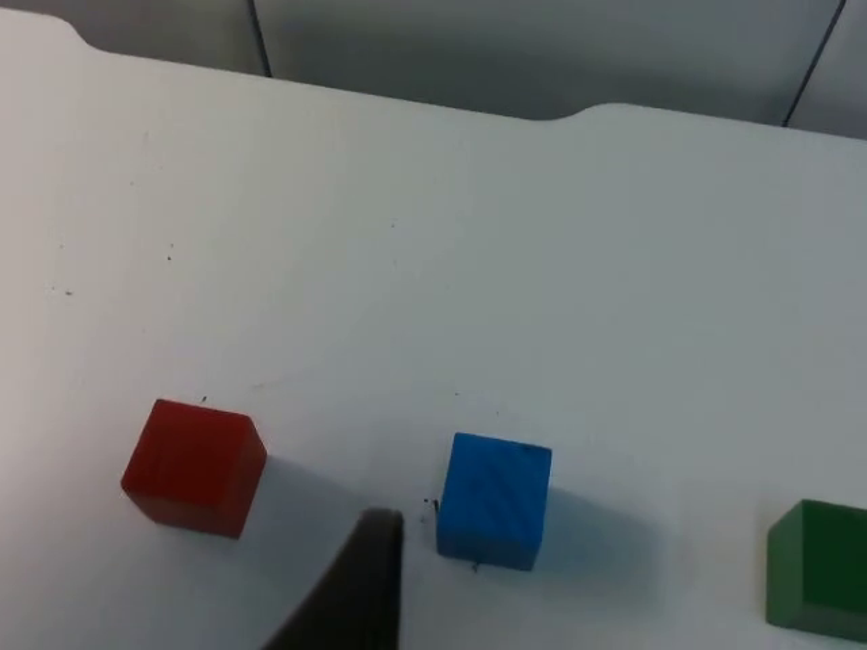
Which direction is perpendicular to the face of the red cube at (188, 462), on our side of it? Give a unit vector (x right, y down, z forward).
(0.00, -0.54, -0.84)
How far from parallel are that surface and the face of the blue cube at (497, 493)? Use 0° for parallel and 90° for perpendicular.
1 degree
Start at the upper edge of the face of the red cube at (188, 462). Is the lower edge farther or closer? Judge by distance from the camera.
Closer
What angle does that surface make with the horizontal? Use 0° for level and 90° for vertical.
1 degree
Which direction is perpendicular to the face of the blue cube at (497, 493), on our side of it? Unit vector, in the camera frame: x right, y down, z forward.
(-0.02, -0.54, -0.84)
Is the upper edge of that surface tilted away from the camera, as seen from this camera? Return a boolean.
True
